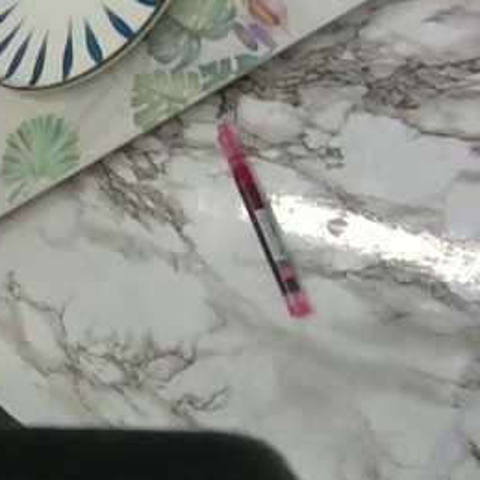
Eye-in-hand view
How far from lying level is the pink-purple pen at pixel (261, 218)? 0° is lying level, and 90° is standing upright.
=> 1°
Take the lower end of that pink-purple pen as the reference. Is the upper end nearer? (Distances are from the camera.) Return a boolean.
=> false
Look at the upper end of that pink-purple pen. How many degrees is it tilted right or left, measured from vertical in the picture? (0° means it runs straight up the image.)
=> 23° left
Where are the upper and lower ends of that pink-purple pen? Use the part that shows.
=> (221, 124) and (302, 316)
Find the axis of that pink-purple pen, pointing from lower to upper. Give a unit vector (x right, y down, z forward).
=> x=-0.32, y=-0.90, z=0.28
